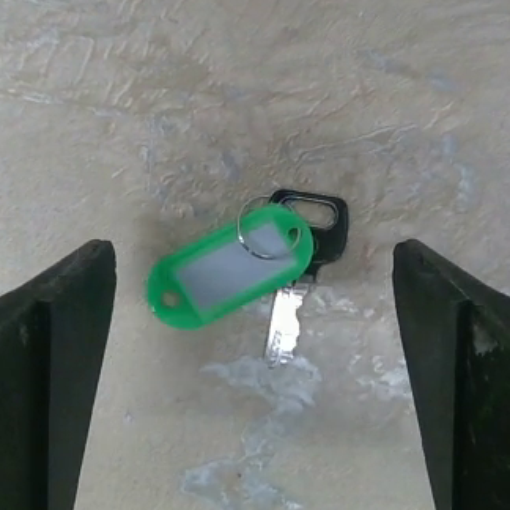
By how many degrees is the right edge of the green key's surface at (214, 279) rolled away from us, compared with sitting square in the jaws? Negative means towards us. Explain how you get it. Normal (right, down, forward): x=-0.01, y=0.30, z=-0.95
Line between the fingertips: x=1.00, y=0.00, z=-0.01
Result: 0
